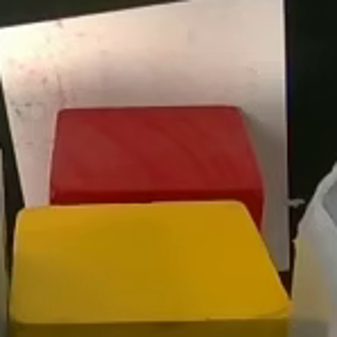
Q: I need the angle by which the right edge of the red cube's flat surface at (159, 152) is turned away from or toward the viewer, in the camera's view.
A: 4 degrees away from the viewer
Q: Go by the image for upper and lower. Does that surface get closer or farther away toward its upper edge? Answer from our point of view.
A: farther away
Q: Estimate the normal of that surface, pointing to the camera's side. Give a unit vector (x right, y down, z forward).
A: [0.03, -0.90, -0.43]
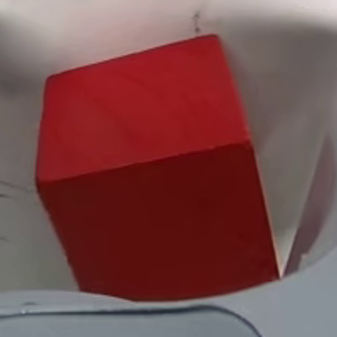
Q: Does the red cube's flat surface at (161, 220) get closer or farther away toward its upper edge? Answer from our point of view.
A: closer
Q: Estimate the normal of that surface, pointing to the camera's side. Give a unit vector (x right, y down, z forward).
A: [0.13, 0.59, -0.79]
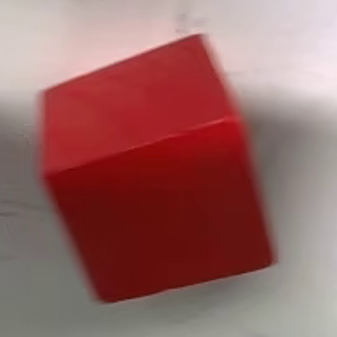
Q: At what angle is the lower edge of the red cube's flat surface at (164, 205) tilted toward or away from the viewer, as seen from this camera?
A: 38 degrees away from the viewer
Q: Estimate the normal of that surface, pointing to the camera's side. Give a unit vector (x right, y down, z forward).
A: [0.19, 0.56, -0.81]
